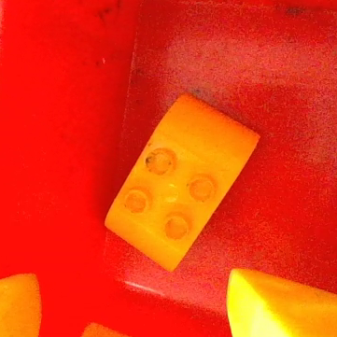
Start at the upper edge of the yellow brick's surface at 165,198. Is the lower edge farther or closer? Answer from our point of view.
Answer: farther
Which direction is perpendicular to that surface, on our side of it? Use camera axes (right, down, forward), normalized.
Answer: [-0.21, 0.14, -0.97]
